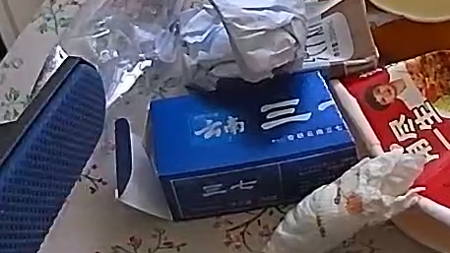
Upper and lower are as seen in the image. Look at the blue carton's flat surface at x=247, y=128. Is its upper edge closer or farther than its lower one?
farther
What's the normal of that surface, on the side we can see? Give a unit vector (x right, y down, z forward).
[-0.11, -0.58, -0.81]
